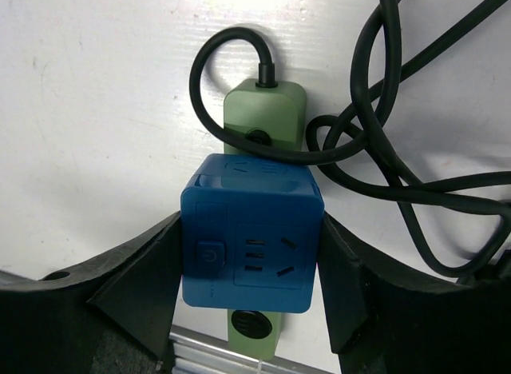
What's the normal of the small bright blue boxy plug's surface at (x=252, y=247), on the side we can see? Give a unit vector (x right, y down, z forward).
(-0.03, 0.30, -0.95)
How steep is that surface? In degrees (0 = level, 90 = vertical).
19 deg.
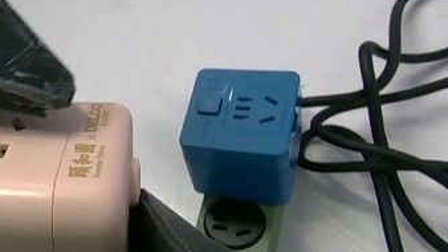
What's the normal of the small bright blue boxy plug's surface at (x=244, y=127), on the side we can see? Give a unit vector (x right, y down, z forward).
(-0.12, -0.57, -0.81)
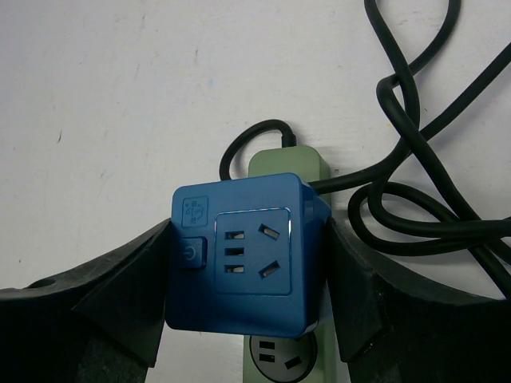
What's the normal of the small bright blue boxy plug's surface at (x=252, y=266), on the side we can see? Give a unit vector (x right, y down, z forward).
(-0.39, -0.28, -0.88)
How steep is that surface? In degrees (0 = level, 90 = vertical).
7 deg.
